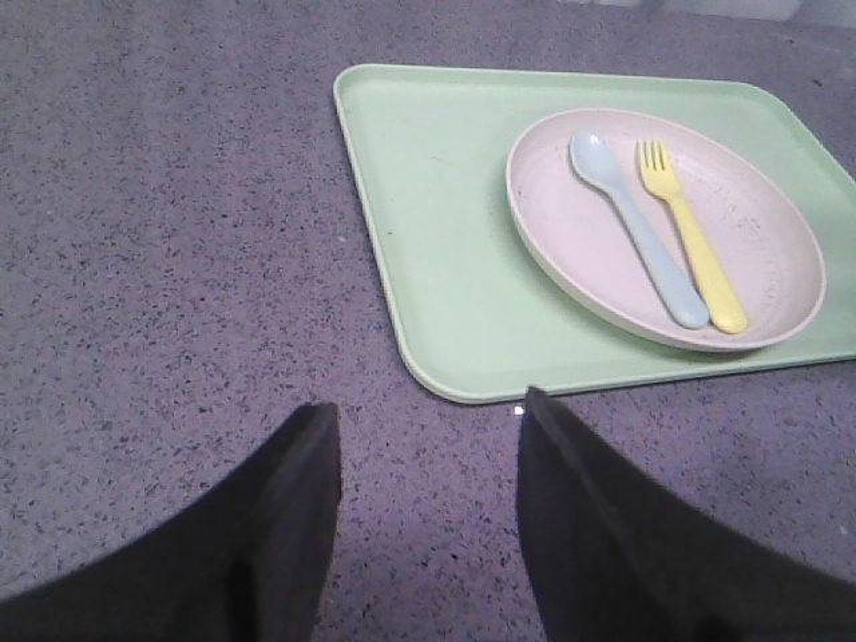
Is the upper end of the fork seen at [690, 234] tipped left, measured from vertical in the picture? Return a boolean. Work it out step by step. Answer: Ends: upper [643, 139]; lower [738, 331]
Result: true
